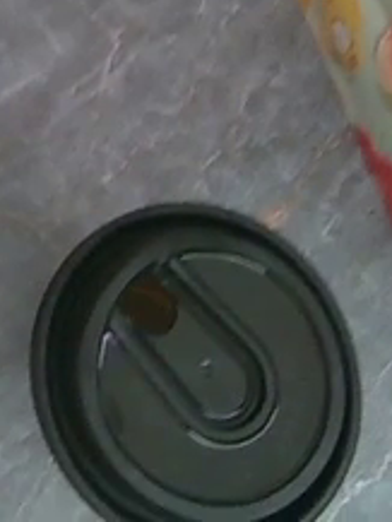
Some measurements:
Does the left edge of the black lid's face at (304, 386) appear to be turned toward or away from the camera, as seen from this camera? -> Toward.
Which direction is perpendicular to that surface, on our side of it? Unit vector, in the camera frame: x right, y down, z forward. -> [0.25, -0.10, -0.96]
